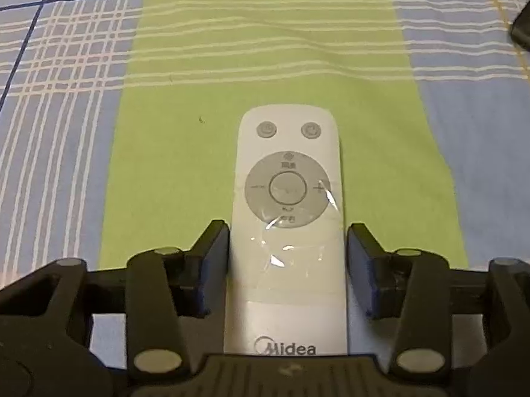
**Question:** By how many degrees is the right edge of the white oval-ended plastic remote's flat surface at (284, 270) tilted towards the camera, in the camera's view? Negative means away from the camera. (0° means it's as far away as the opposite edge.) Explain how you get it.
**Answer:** Normal (right, down, forward): (-0.06, -0.40, -0.92)
Result: 2

